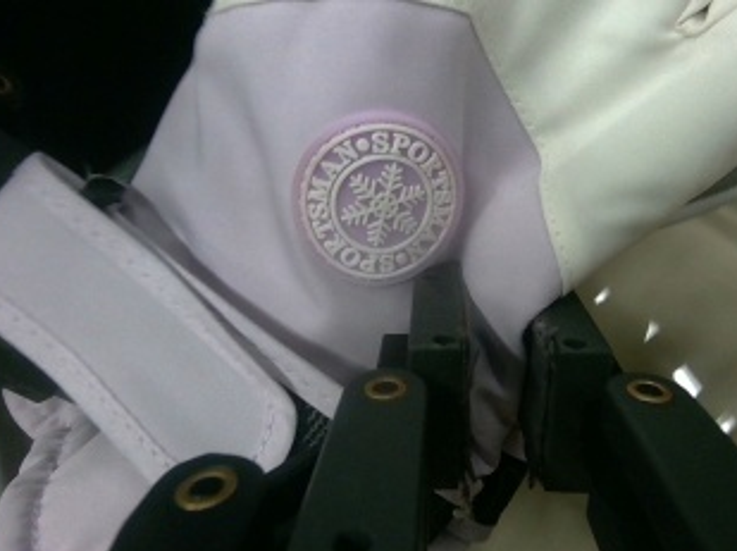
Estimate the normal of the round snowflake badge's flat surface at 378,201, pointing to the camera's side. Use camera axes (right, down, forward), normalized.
x=-0.03, y=0.28, z=-0.96

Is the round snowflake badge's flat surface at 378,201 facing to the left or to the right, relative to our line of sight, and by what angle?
1° to the left

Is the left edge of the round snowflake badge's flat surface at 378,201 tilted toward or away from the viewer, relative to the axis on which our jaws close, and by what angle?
5° toward the viewer

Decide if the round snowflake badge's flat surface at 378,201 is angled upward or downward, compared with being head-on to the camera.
downward

